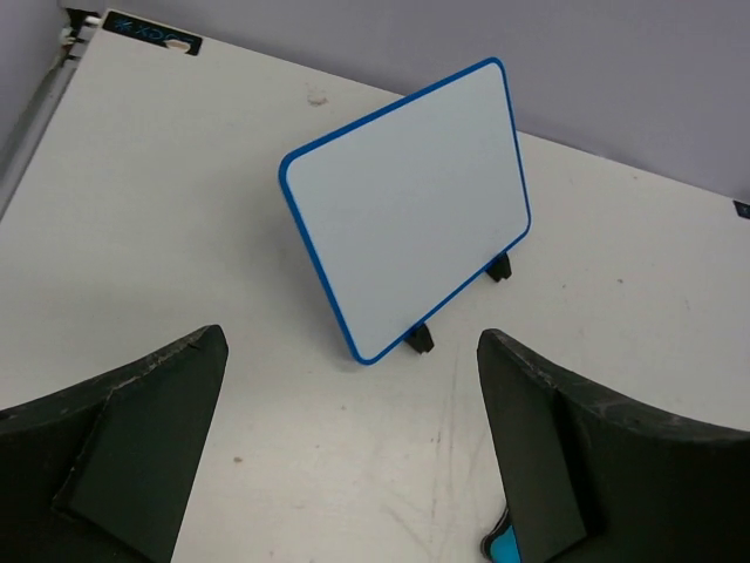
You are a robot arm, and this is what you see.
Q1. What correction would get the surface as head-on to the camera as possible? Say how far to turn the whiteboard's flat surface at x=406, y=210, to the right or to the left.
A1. Turn it left by 43°

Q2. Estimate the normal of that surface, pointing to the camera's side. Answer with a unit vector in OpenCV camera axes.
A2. (0.63, 0.17, -0.76)

